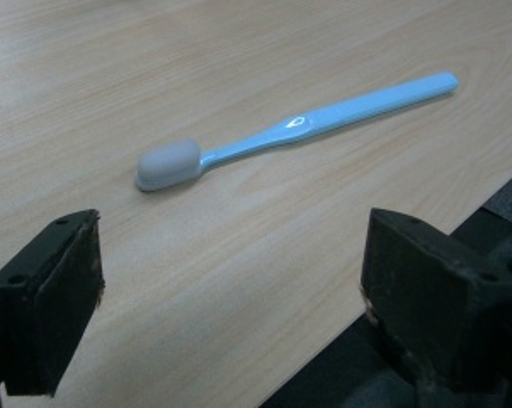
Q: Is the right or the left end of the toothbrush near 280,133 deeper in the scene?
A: right
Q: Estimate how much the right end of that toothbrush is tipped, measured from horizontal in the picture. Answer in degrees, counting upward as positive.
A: 17
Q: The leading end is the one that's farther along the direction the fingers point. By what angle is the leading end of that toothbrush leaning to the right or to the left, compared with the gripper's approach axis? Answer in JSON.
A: {"direction": "right", "degrees": 66}
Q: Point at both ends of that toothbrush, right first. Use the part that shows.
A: 456,79 and 135,178
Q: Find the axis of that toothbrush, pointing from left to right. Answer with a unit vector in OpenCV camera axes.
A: x=0.85, y=-0.32, z=0.43
